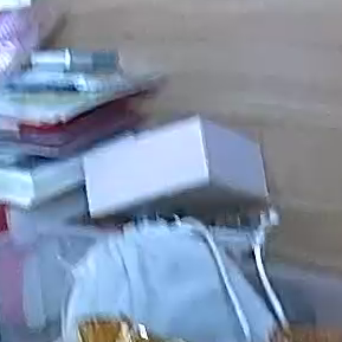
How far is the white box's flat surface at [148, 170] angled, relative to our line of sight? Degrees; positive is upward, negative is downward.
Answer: 5
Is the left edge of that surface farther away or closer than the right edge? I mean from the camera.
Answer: Farther away.
